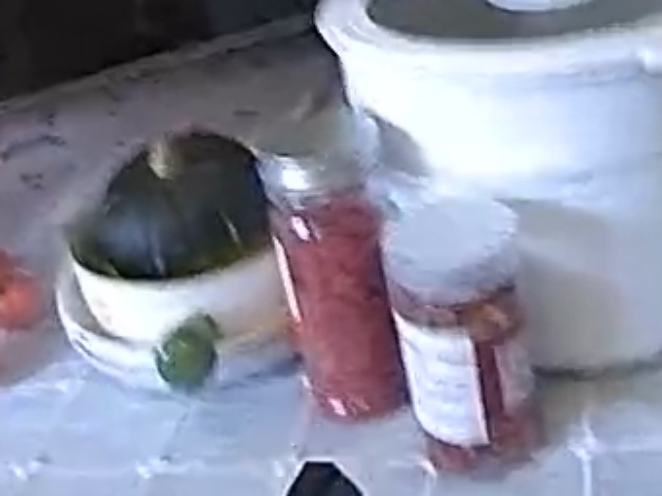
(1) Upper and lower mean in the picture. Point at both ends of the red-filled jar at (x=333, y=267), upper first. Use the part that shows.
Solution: (x=310, y=113) and (x=359, y=421)
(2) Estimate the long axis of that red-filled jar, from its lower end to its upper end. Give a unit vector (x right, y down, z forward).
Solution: (-0.14, -0.90, -0.42)
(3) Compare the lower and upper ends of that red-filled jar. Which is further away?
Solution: The lower end
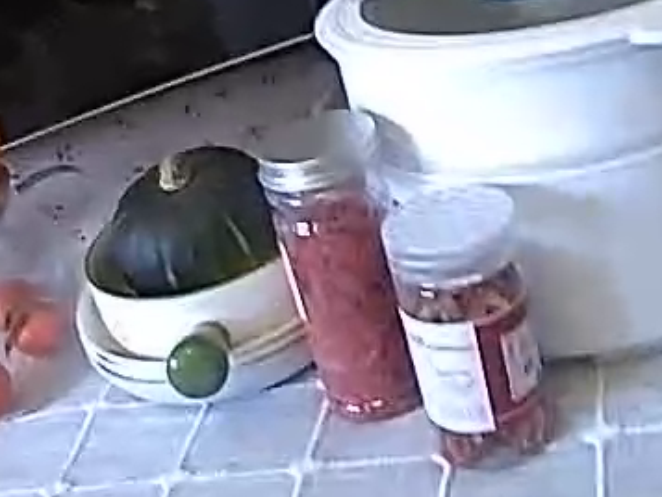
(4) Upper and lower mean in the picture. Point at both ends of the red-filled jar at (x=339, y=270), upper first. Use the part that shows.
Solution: (x=302, y=117) and (x=379, y=421)
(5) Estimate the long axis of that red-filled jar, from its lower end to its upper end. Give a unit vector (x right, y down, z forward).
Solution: (-0.23, -0.89, -0.39)
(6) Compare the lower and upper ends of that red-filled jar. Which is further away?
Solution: The lower end
